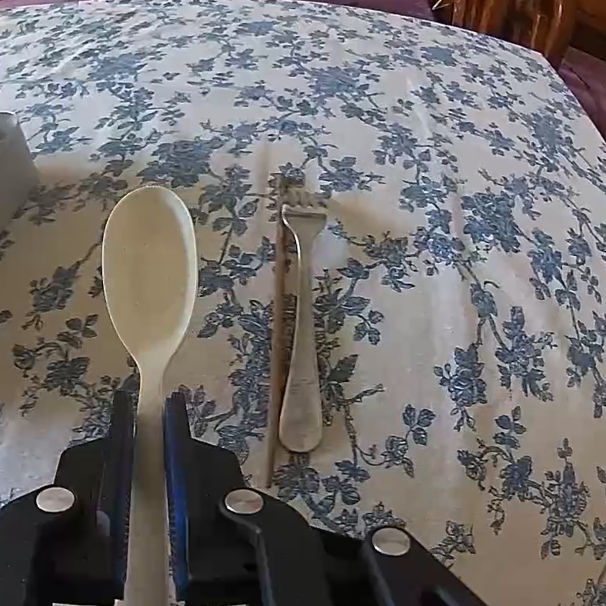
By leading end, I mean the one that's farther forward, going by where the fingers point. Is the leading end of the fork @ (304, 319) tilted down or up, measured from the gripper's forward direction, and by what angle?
36 degrees up
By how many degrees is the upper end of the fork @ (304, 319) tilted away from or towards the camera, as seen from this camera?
41 degrees away
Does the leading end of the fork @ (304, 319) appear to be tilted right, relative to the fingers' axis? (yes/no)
yes
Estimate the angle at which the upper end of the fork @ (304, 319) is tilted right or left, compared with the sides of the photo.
1 degree right
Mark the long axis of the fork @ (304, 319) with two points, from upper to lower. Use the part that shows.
(303, 186) and (297, 451)
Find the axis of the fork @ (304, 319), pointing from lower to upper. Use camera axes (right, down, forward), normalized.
(0.01, -0.77, 0.63)
